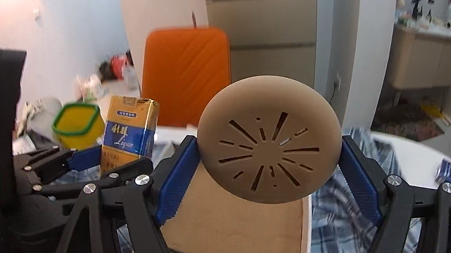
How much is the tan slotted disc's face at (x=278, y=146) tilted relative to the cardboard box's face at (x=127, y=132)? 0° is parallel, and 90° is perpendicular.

36°

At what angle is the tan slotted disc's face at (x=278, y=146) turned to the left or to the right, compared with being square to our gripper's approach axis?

4° to the left

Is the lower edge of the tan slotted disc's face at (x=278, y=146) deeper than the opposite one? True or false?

true

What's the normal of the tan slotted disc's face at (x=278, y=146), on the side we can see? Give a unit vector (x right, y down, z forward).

[-0.27, 0.40, -0.88]

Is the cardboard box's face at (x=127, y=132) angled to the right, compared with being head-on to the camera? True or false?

false

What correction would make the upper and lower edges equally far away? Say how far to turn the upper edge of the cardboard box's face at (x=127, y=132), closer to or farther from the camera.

turn it 14° closer to the camera

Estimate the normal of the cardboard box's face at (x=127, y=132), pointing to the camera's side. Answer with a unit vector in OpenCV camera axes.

[-0.18, -0.21, -0.96]

